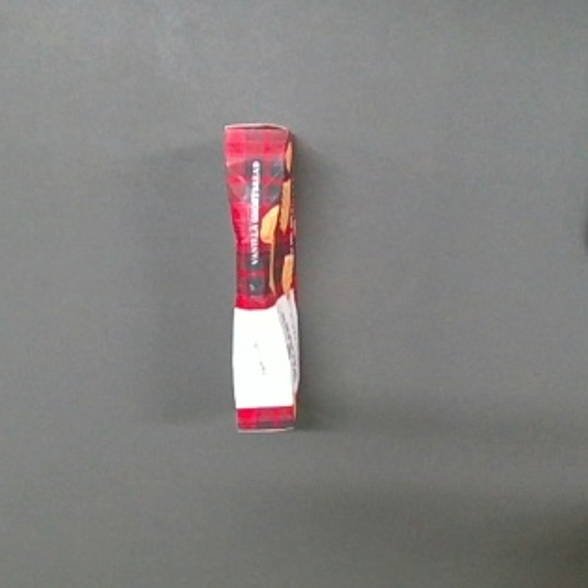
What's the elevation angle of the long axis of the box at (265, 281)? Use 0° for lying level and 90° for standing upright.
0°

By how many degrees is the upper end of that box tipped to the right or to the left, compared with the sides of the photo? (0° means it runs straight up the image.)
left by 2°

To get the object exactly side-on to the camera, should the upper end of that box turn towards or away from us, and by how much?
turn it away from us by 7°

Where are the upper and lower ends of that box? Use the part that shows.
(258, 124) and (271, 430)

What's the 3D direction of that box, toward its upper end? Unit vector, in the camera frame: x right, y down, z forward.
(-0.03, -0.99, -0.13)

